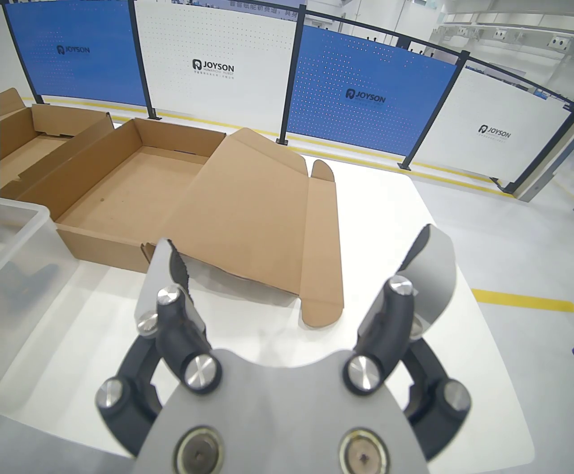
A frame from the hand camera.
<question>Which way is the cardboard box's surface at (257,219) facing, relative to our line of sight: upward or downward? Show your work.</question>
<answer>Normal (right, down, forward): x=0.43, y=-0.56, z=-0.70
Result: Up.</answer>
